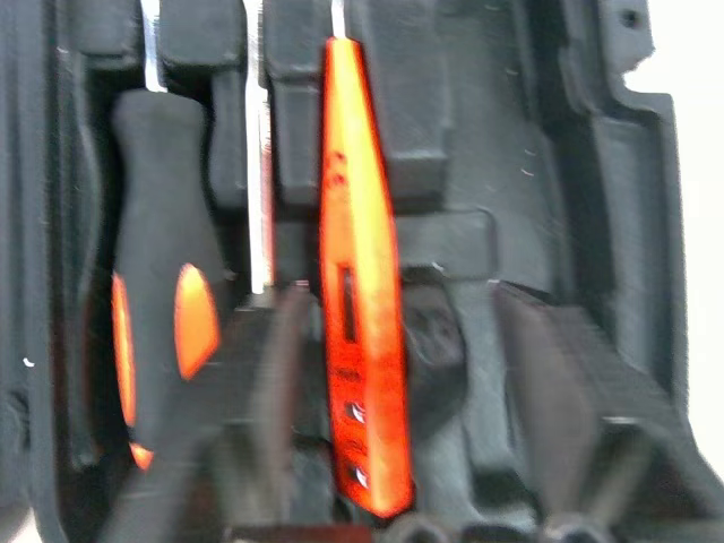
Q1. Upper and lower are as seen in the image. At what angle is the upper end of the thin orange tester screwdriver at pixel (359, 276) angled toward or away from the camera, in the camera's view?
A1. Away by 5°

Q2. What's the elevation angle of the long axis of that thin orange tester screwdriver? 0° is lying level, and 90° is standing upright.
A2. 2°

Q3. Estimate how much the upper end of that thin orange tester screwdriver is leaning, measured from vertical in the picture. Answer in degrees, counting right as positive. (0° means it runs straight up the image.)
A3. -3

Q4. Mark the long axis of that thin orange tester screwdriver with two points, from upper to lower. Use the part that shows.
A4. (345, 35) and (373, 519)

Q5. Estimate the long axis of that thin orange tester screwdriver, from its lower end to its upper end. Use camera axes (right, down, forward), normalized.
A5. [-0.06, -1.00, 0.08]

